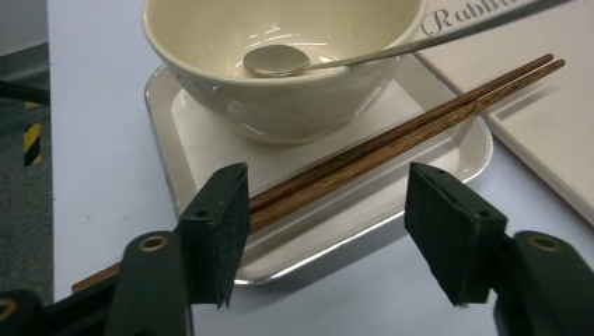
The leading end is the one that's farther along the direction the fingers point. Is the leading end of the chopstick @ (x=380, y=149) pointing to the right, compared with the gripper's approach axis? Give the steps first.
Ends: right (x=561, y=56); left (x=244, y=219)
Axis, left to right (right, down, forward): [0.87, -0.43, 0.23]
Fingers: [0.00, -0.32, 0.95]
Result: yes
